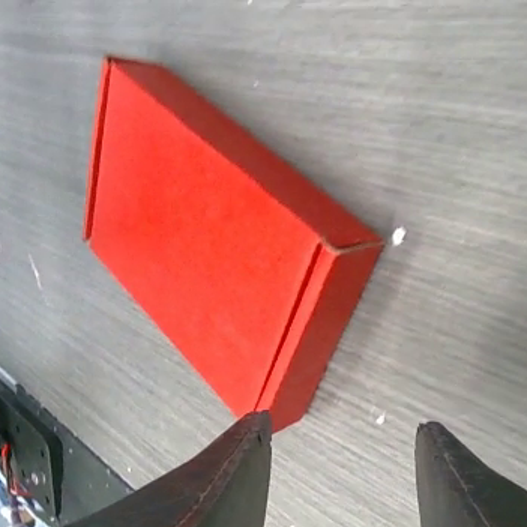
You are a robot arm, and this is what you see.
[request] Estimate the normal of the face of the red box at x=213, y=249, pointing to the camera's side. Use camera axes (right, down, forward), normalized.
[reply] [-0.75, 0.12, -0.65]
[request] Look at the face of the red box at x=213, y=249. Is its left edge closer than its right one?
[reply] No
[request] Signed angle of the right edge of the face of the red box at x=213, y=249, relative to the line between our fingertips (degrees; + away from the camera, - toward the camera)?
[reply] -40
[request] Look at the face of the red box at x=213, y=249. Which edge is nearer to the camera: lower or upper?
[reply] Upper
